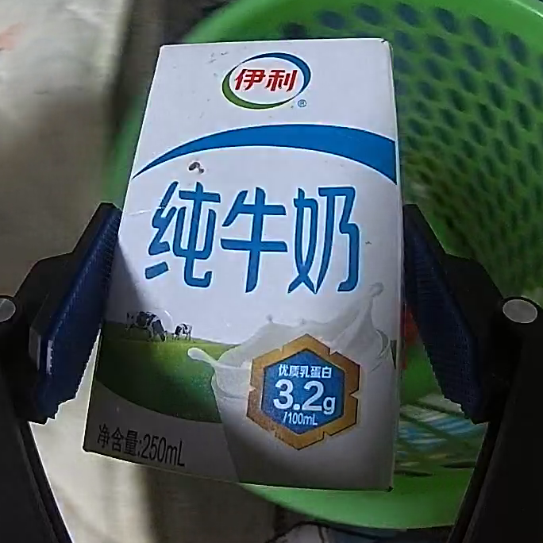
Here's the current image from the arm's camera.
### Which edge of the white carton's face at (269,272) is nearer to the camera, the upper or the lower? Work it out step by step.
Normal (right, down, forward): [-0.15, -0.22, -0.97]
Result: lower

